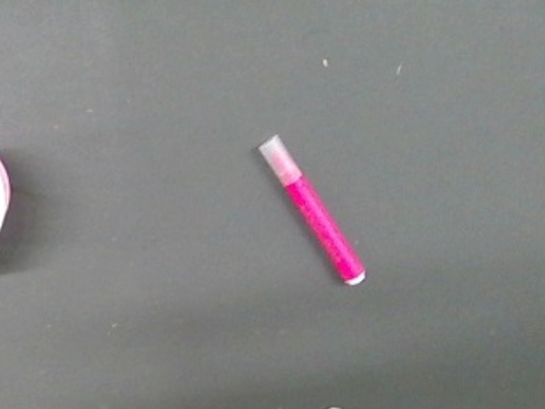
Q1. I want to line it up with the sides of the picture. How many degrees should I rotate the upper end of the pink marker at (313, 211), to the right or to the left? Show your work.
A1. Ends: upper (267, 141); lower (360, 281)
Result: Turn it to the right by 33 deg

